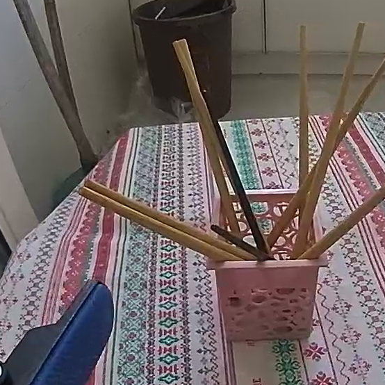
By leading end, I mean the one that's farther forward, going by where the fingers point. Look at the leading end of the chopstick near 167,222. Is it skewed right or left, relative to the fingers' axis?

right

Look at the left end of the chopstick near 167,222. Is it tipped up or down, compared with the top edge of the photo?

up

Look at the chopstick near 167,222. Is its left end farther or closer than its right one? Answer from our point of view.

closer

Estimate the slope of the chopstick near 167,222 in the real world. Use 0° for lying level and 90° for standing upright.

53°

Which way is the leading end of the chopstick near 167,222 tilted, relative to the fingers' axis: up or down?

down

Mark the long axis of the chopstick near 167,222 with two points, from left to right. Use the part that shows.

84,182 and 252,260

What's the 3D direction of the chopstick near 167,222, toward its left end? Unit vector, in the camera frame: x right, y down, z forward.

x=-0.60, y=-0.35, z=-0.72

